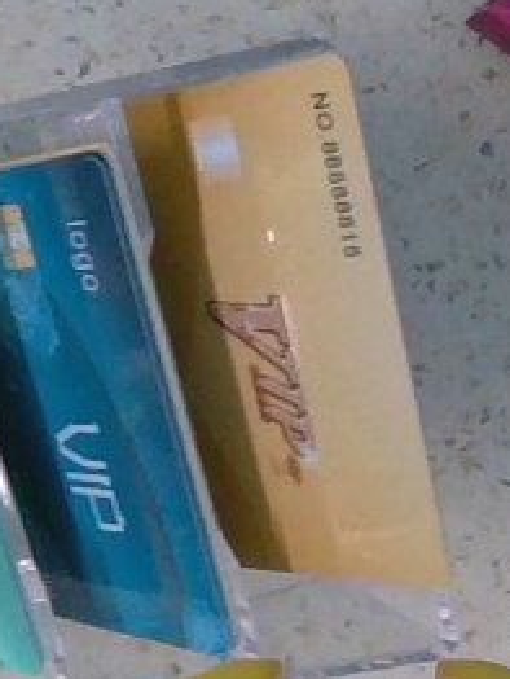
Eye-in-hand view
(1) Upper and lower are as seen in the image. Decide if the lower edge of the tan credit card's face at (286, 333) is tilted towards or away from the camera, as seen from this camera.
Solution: away
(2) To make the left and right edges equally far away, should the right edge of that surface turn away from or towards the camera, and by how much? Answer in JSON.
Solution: {"turn": "away", "degrees": 33}
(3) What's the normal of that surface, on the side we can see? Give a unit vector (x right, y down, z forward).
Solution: [-0.54, 0.32, -0.78]
